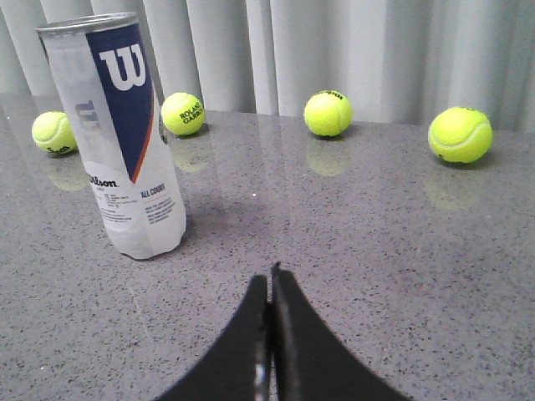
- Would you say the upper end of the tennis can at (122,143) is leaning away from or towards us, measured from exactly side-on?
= towards us
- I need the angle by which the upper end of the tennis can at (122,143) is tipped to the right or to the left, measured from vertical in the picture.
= 17 degrees to the left
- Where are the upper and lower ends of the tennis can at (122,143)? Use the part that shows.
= (83,17) and (155,255)
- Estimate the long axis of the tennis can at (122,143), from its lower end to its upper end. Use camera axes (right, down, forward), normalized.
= [-0.07, -0.81, -0.58]
